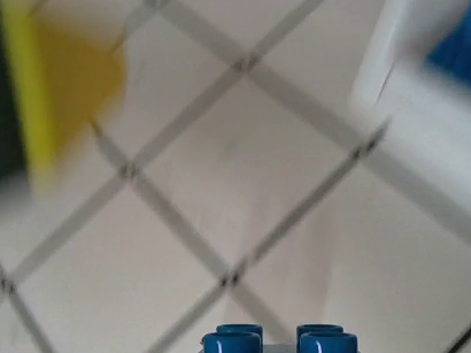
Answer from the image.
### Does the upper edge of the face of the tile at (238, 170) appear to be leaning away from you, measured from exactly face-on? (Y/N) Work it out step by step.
Normal (right, down, forward): [-0.30, -0.46, -0.84]
Result: Y

